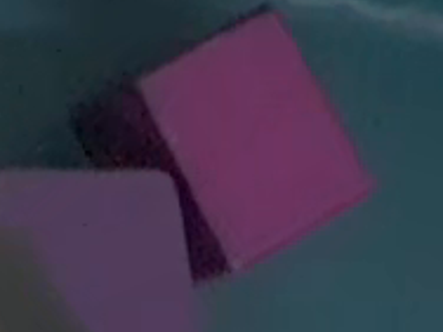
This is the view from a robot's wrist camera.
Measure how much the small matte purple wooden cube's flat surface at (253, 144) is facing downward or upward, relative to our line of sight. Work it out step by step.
Normal (right, down, forward): [0.41, -0.16, -0.90]
Result: 11° upward.

